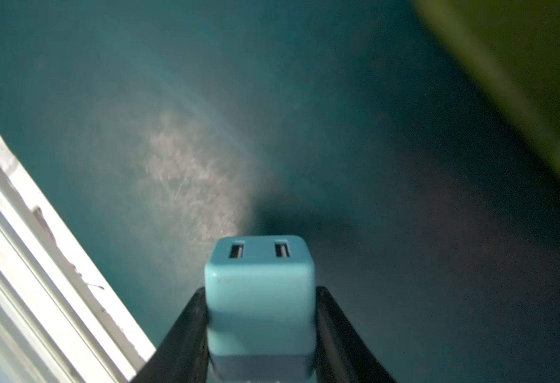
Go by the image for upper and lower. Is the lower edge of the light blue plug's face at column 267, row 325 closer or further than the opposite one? further
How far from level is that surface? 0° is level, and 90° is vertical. 6°
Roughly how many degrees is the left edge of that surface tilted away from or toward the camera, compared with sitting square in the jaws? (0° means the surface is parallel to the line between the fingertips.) away from the camera by 1°
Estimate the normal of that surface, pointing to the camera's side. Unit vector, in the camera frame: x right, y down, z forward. [0.11, 0.08, -0.99]
